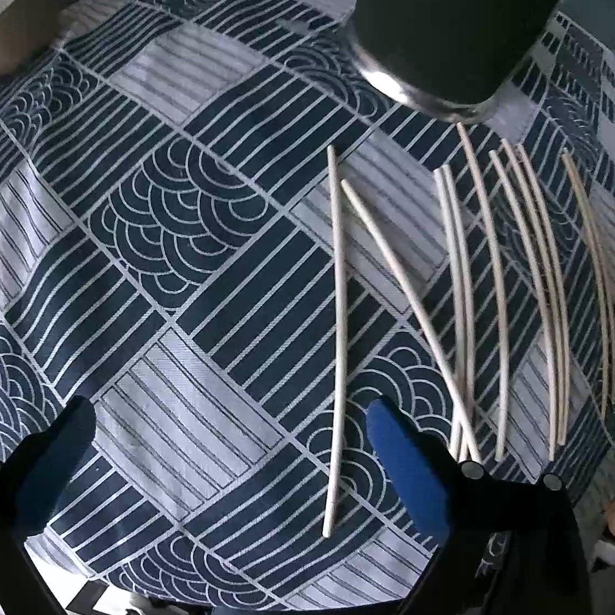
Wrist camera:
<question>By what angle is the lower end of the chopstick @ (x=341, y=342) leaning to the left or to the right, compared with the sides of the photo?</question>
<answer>0 degrees</answer>
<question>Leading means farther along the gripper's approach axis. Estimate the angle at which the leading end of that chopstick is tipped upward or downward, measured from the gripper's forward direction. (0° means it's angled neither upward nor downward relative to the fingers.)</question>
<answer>69 degrees up</answer>
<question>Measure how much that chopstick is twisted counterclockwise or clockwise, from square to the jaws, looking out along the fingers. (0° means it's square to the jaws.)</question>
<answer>0 degrees</answer>
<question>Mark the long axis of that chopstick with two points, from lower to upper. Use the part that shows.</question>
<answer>(x=326, y=537) and (x=329, y=145)</answer>
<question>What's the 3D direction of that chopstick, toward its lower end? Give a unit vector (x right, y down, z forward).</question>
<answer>[0.01, 1.00, -0.09]</answer>
